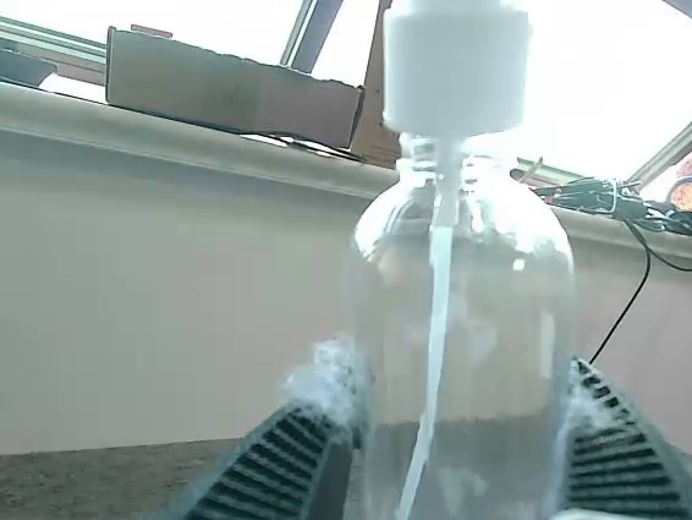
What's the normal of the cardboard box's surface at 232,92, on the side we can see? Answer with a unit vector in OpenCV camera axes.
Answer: [0.28, 0.26, -0.93]
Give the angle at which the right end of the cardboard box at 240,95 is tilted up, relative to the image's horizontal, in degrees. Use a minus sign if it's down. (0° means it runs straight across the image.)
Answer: -12
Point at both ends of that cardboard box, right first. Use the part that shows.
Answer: 358,121 and 105,67
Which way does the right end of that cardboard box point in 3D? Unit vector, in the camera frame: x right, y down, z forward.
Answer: [0.95, 0.10, 0.31]
